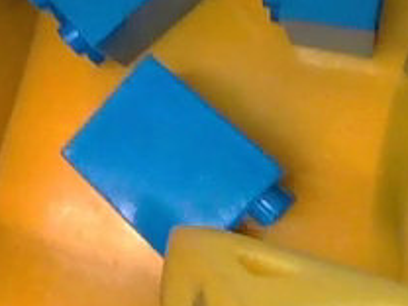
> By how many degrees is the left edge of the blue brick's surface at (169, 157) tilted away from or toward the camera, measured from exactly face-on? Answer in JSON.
{"direction": "away", "degrees": 13}
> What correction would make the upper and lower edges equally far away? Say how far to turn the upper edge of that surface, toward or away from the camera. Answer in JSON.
{"turn": "toward", "degrees": 3}
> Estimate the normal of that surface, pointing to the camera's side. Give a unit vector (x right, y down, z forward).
(-0.18, -0.05, -0.98)
